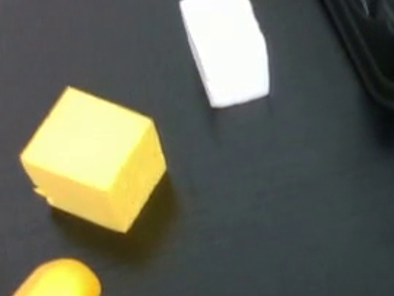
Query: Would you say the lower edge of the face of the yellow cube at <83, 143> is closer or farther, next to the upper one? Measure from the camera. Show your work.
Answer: Normal (right, down, forward): [-0.10, -0.53, -0.84]
Result: closer
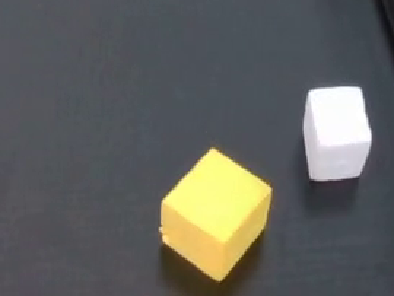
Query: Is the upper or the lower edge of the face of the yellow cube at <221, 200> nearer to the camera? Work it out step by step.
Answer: Normal (right, down, forward): [0.05, -0.55, -0.83]
Result: the lower edge
